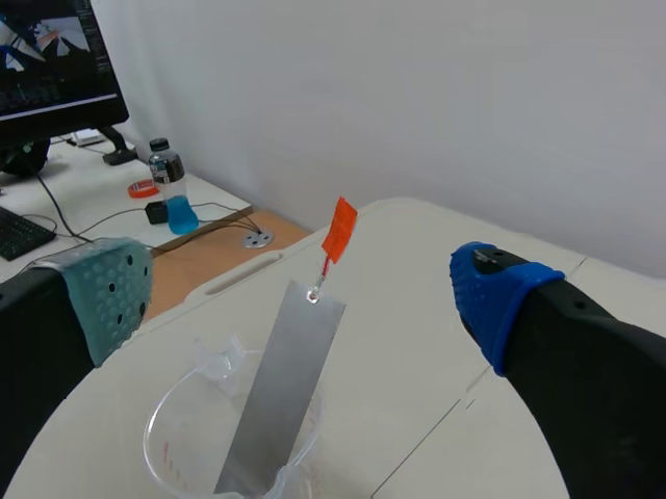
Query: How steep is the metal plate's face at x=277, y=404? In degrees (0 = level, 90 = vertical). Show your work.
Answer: Normal (right, down, forward): (-0.54, -0.24, -0.81)
Up: (-0.06, -0.82, -0.56)
Result: 46 deg
